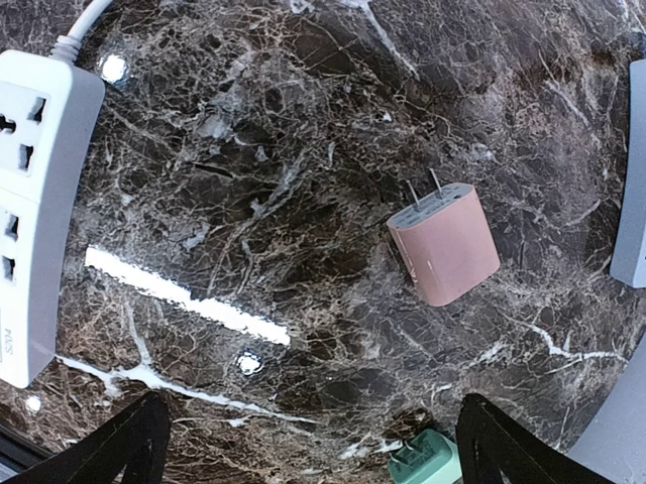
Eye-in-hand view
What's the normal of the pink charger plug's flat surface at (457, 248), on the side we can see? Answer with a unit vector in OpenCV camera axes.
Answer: [0.18, 0.22, -0.96]
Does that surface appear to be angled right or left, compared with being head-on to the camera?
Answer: right
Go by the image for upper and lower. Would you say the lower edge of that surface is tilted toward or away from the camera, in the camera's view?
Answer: away
